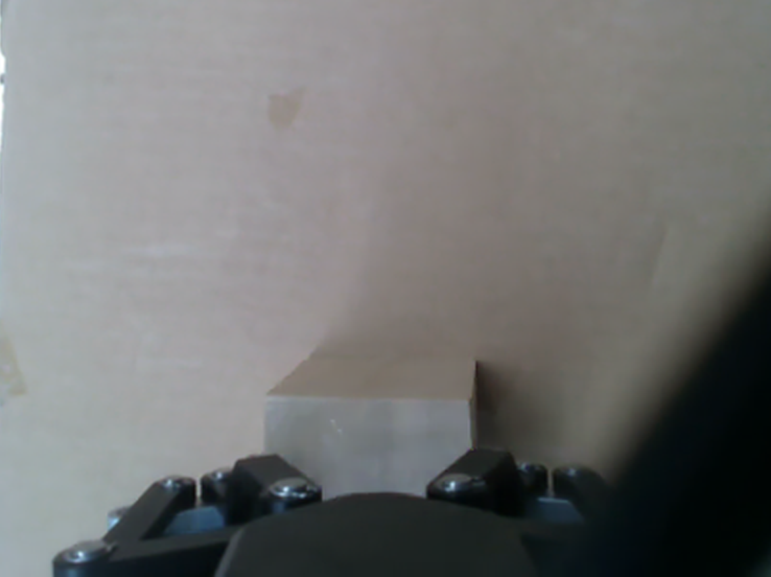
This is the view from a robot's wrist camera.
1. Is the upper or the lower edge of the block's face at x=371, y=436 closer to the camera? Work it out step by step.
Normal (right, down, forward): x=-0.09, y=0.09, z=-0.99
Result: Upper
